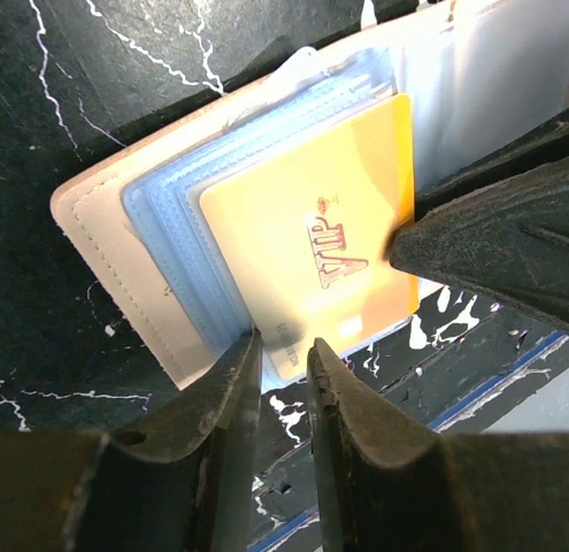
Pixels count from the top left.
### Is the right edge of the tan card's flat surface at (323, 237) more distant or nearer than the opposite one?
more distant

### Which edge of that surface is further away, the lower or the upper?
lower

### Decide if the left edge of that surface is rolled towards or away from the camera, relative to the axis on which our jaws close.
towards

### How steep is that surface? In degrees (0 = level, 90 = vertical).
5°

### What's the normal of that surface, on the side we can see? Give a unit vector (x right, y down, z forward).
x=0.39, y=0.57, z=-0.72

